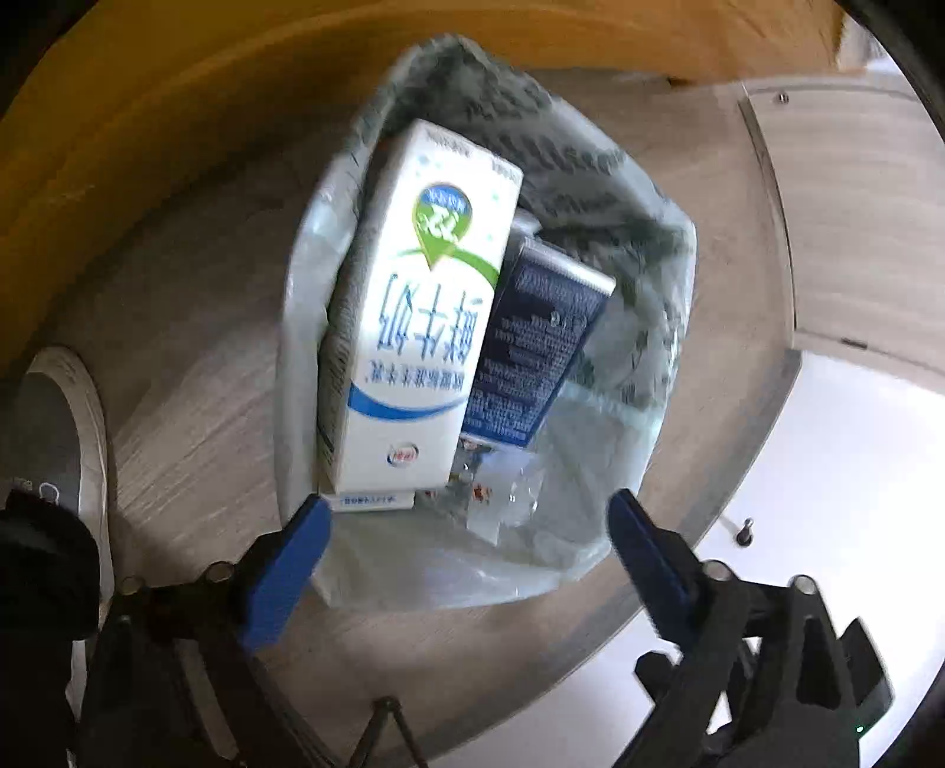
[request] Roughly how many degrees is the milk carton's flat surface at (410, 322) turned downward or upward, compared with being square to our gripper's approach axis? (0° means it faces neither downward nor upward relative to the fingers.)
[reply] 5° downward
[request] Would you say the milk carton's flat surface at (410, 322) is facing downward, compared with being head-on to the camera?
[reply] Yes
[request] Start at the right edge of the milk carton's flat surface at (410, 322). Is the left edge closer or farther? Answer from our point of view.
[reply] Closer
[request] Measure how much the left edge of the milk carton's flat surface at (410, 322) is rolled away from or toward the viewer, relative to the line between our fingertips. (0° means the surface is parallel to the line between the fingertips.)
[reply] 28° toward the viewer
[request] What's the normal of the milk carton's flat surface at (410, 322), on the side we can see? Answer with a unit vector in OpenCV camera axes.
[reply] [0.48, 0.29, -0.83]
